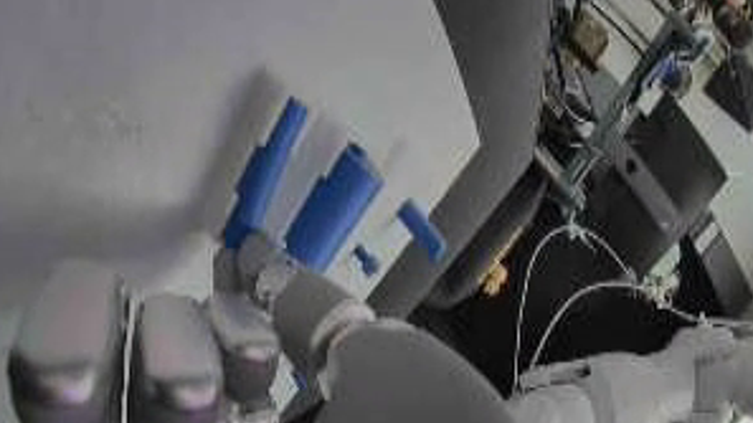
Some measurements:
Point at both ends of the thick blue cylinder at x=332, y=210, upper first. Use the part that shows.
x=367, y=157 and x=298, y=262
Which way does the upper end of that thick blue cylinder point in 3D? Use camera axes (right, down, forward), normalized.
x=0.65, y=-0.73, z=-0.20
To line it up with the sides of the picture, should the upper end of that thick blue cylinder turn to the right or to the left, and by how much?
Turn it left by 33 degrees
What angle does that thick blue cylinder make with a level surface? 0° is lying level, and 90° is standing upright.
1 degree
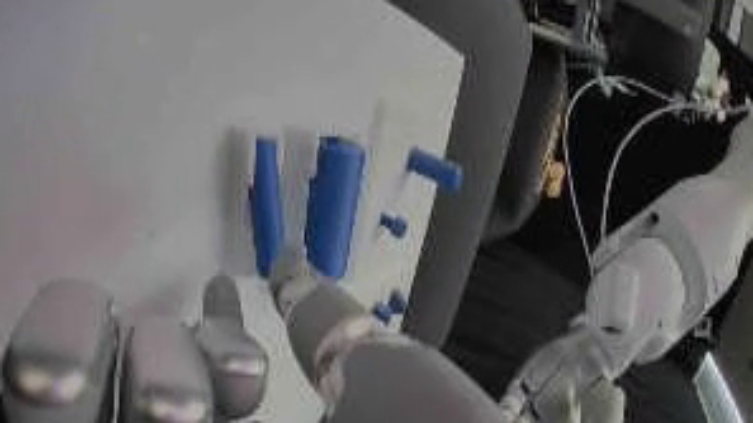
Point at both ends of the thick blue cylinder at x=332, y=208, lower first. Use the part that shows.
x=325, y=276 and x=340, y=139
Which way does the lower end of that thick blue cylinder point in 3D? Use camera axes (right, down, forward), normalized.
x=-0.19, y=0.91, z=0.36
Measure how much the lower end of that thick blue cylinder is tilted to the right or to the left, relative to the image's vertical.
Left by 6 degrees
